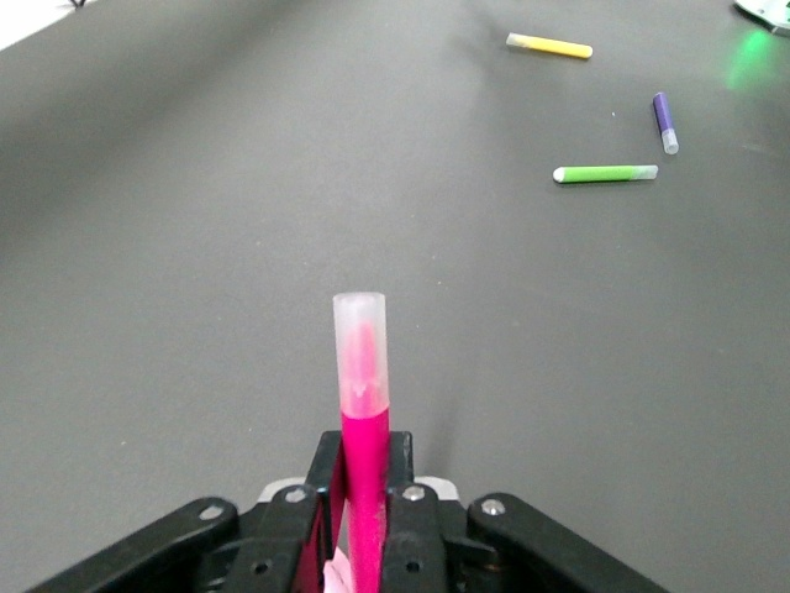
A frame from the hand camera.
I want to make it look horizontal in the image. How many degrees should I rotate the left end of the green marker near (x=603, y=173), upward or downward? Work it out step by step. Ends: left (x=553, y=175); right (x=656, y=172)
Result: Turn it 1 deg up
